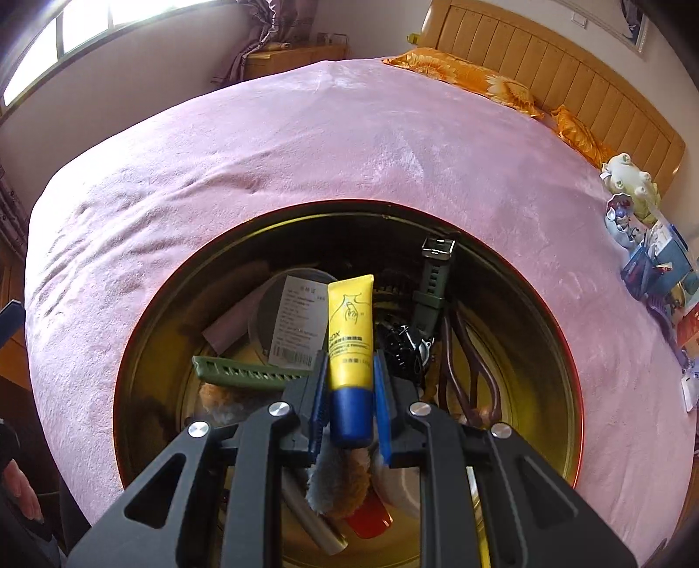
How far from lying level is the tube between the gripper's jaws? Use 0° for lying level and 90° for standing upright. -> 7 degrees
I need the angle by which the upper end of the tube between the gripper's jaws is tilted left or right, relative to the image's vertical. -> left by 1 degree
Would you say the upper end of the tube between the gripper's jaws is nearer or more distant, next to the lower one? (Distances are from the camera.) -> more distant
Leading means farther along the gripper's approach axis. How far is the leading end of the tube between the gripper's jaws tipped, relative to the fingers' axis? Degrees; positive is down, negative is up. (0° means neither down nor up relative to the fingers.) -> -36
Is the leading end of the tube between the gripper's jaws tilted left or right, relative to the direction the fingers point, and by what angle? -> left by 1 degree
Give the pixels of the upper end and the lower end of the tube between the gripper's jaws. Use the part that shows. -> (349, 274) and (351, 448)
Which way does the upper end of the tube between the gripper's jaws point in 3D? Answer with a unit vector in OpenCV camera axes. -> x=-0.01, y=-0.76, z=0.64
